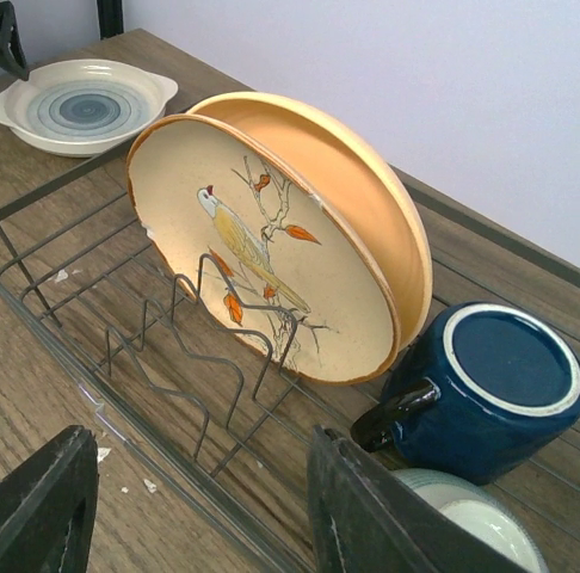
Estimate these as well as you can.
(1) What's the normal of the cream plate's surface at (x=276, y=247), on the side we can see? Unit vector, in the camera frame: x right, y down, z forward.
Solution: [-0.59, 0.65, -0.48]
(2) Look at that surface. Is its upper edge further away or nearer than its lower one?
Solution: Nearer.
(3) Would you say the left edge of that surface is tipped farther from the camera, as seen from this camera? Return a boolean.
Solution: True
